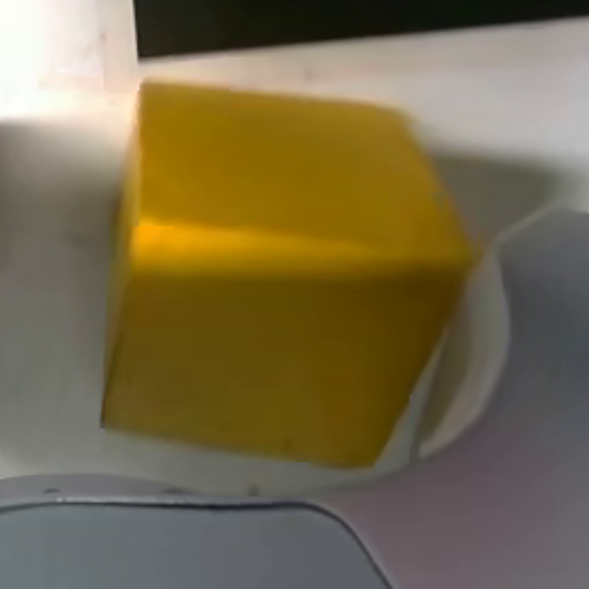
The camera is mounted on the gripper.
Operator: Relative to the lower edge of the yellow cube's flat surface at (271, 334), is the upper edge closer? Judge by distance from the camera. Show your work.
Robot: Normal (right, down, forward): (0.11, 0.63, -0.77)
Result: Yes
